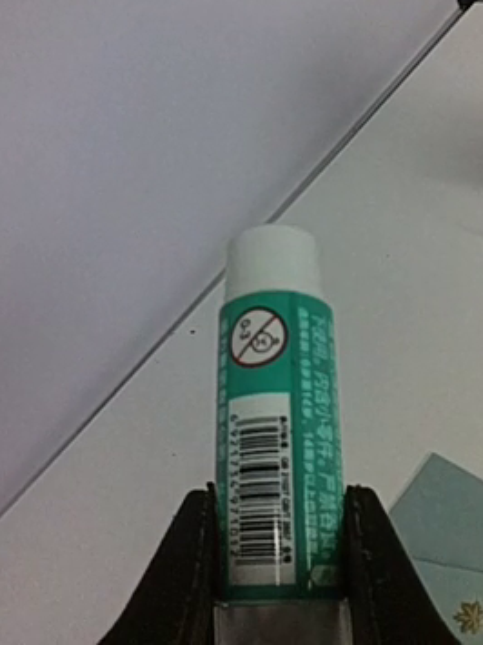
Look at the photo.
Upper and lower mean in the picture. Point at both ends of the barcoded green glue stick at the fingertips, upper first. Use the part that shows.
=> 274,225 and 283,601
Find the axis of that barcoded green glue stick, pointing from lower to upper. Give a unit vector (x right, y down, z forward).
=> (0.01, -0.91, 0.42)
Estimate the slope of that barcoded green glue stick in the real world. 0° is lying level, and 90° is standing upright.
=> 11°
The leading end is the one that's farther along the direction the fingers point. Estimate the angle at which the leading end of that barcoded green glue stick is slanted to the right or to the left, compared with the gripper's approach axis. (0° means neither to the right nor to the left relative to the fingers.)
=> 2° left
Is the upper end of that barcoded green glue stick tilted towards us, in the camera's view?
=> nope
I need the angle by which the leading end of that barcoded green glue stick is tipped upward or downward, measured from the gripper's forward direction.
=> 29° up
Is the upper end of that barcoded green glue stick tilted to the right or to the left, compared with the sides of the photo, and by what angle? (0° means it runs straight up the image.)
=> 1° left
